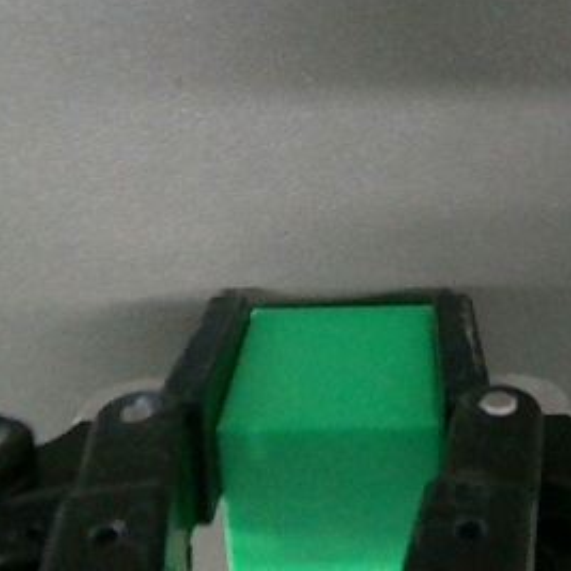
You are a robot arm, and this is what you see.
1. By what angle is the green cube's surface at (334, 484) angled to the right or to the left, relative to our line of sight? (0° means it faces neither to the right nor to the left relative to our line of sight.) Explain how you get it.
Normal (right, down, forward): (-0.13, 0.45, -0.88)
Result: 5 degrees to the left
